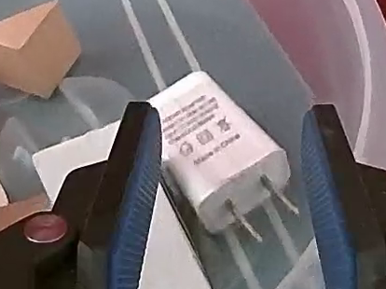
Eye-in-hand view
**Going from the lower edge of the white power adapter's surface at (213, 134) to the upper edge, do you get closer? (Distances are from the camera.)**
No.

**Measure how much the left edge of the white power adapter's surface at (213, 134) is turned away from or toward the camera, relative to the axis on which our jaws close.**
Away from the camera by 11°.

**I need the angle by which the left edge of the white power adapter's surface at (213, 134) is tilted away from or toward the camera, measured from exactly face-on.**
Away from the camera by 15°.

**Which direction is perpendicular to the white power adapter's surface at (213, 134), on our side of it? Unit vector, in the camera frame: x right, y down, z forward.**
x=-0.24, y=-0.54, z=-0.81

